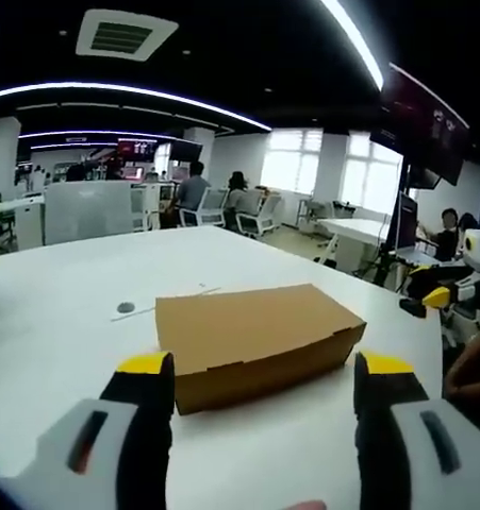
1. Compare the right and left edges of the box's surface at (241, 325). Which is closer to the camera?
left
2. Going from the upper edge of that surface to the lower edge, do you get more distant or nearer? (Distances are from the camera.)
nearer
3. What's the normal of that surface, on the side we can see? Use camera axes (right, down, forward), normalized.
x=0.11, y=-0.94, z=-0.33
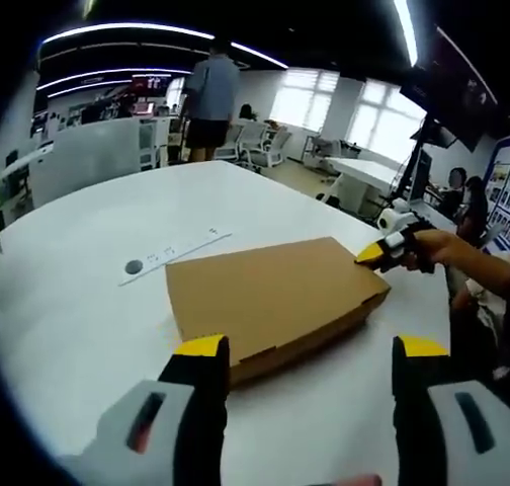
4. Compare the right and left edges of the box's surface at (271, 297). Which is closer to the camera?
left
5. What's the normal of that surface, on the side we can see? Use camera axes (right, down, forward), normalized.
x=0.13, y=-0.82, z=-0.56
